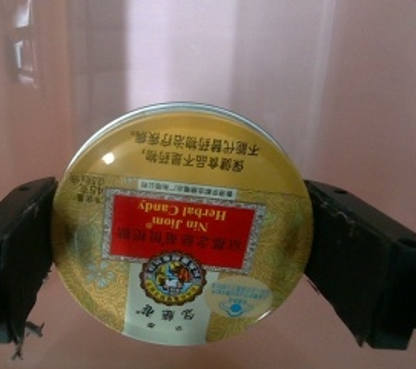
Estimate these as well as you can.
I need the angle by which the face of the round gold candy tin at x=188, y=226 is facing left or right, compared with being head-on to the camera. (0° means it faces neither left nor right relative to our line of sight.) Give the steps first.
Normal (right, down, forward): x=0.14, y=0.28, z=-0.95
Result: Right by 5 deg
